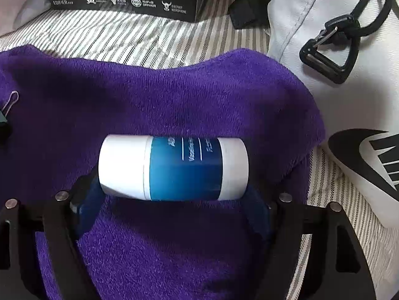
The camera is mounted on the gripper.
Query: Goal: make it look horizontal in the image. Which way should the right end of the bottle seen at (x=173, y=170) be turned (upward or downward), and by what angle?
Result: Turn it 1 deg upward
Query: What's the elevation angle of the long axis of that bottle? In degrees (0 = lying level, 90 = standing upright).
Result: 0 deg
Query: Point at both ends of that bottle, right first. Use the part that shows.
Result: (x=248, y=168) and (x=98, y=166)
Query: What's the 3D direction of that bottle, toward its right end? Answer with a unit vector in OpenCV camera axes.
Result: [0.99, 0.00, 0.14]
